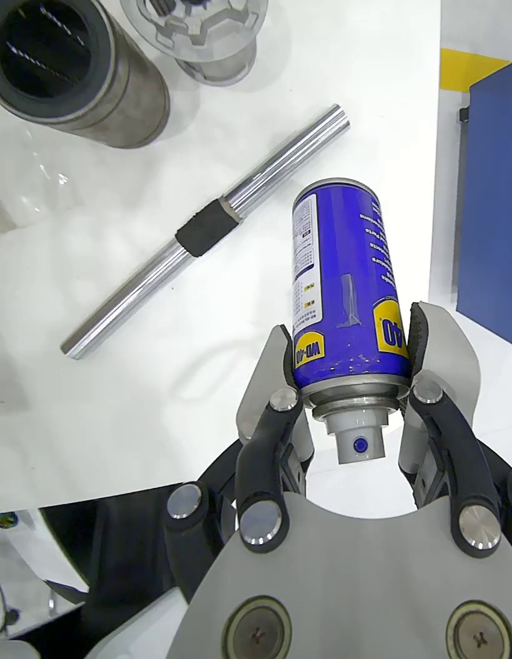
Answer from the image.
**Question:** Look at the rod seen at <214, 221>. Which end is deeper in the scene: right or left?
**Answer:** The left end

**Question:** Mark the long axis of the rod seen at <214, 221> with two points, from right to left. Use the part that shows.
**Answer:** <344, 112> and <68, 356>

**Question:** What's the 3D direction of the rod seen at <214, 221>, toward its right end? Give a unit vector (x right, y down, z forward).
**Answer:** (0.69, -0.64, -0.34)

